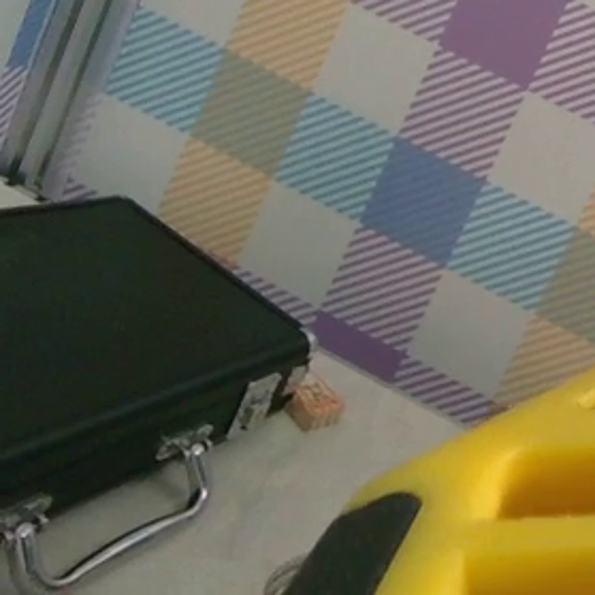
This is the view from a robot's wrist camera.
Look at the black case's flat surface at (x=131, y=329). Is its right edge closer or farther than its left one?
farther

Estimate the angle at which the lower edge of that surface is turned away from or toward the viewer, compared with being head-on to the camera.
toward by 56 deg

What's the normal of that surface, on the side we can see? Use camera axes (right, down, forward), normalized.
(0.32, -0.82, -0.48)

